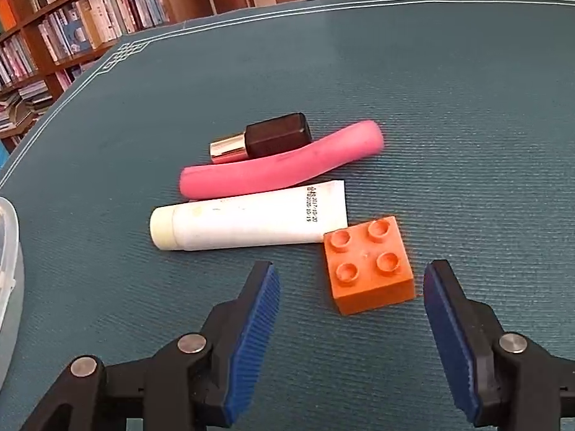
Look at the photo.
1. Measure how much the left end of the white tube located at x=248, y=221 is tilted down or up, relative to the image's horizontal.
7° down
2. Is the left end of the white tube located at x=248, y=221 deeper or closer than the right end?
deeper
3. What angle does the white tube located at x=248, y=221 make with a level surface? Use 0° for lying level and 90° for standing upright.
5°
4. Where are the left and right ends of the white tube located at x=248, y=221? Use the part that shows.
x=150, y=232 and x=347, y=208
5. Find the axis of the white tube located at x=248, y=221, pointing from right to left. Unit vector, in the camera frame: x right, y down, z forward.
x=-0.98, y=0.13, z=0.15
